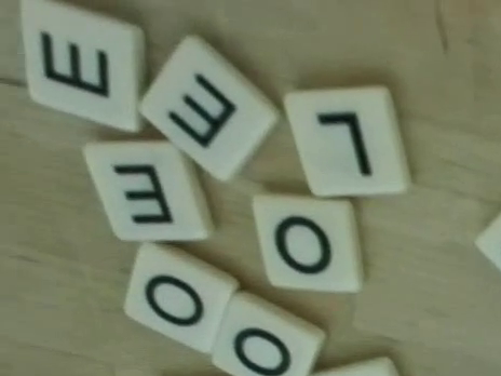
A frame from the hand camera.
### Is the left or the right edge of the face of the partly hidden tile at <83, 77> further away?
Left.

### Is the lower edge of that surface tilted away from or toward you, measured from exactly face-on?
Away.

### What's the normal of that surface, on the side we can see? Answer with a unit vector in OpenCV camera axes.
x=-0.47, y=0.26, z=-0.84

